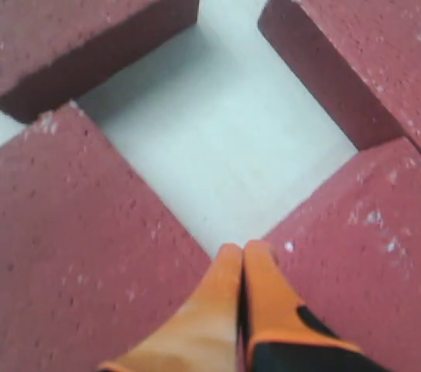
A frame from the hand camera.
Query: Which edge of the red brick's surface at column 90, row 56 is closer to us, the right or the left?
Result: Left.
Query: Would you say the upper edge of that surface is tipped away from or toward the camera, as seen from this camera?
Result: Toward.
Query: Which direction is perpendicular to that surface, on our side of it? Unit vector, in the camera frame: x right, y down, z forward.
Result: (0.63, 0.77, -0.04)
